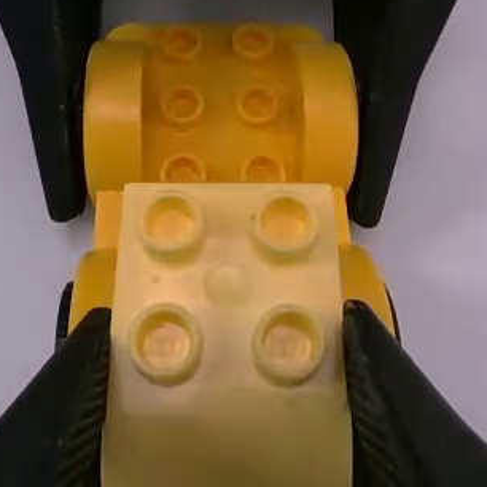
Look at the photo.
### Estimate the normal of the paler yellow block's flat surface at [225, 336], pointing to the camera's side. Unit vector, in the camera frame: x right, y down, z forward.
(0.05, -0.20, -0.98)

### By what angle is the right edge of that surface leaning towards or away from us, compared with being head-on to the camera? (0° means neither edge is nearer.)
1° away from us

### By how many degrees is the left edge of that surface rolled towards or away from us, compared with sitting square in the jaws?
2° towards us

